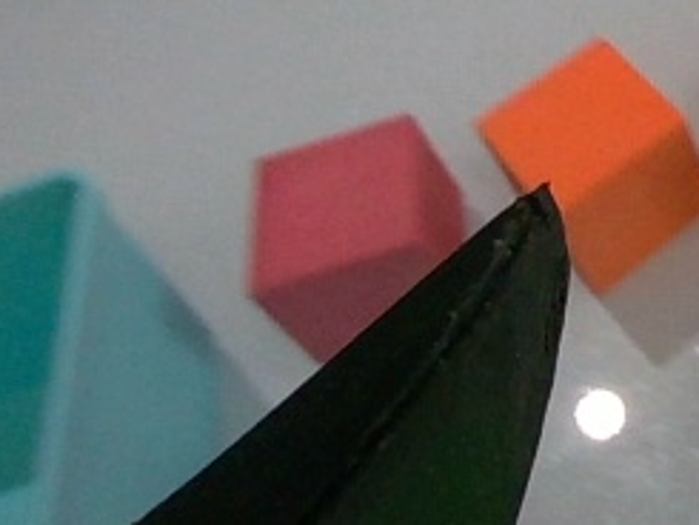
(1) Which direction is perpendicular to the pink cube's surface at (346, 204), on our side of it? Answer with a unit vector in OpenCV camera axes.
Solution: [-0.39, -0.47, -0.79]
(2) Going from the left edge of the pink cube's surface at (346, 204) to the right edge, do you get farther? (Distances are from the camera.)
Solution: Nope
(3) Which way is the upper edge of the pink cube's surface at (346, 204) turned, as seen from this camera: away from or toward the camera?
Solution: Away from the camera
